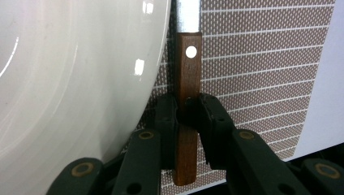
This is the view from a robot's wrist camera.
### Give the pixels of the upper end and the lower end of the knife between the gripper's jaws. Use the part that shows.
(189, 0) and (184, 186)

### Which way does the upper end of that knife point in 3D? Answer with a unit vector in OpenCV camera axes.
[0.00, -0.96, -0.29]

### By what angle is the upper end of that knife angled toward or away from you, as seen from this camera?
20 deg toward me

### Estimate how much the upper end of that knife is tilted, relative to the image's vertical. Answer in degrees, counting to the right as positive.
1

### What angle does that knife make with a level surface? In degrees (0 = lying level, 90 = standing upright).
4 deg

